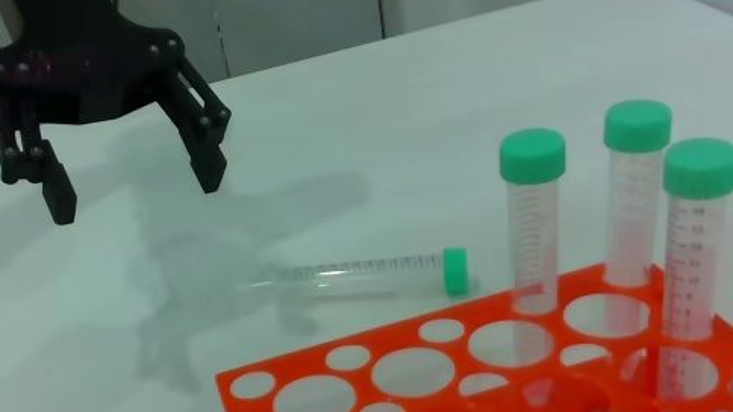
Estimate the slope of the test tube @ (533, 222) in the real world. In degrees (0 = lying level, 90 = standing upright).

87 deg.

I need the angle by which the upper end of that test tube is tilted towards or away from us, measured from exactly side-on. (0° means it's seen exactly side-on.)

33 deg towards us.

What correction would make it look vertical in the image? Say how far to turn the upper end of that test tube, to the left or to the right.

Turn it 2 deg to the right.

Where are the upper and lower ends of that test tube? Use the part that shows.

(530, 129) and (537, 314)

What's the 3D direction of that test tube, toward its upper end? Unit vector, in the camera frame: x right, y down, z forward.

[-0.14, -0.85, -0.51]

